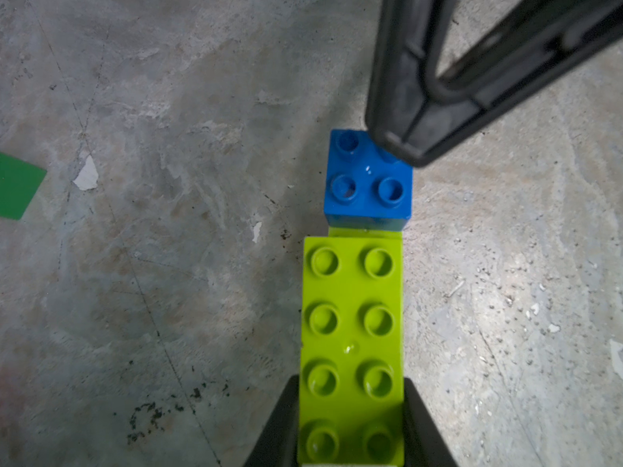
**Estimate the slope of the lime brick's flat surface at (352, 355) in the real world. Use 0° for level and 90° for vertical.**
1°

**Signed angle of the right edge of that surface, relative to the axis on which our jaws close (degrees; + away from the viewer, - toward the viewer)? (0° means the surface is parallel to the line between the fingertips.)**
0

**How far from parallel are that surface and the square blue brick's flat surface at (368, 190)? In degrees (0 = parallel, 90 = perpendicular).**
6°

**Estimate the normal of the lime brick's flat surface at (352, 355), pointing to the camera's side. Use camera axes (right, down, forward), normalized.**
x=-0.14, y=-0.18, z=-0.97

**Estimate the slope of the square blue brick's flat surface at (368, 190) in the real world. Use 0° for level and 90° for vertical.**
7°

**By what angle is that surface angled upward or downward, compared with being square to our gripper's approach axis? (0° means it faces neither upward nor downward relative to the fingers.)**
Up by 31°

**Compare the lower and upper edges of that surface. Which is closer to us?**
Lower

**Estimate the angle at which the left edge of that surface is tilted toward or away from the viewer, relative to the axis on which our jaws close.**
Toward by 1°

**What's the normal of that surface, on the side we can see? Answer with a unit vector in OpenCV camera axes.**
x=-0.11, y=-0.08, z=-0.99

